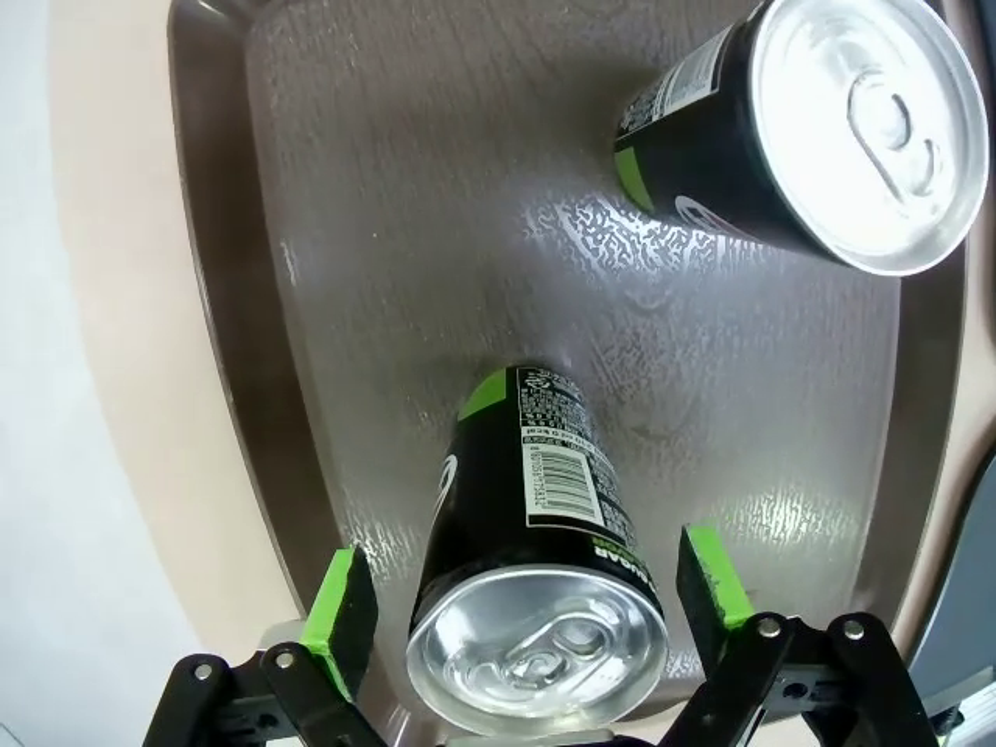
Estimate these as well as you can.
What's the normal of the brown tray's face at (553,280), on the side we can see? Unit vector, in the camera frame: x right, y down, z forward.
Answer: x=-0.01, y=0.32, z=-0.95
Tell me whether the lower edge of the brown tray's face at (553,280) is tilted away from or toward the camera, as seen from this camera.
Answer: away from the camera
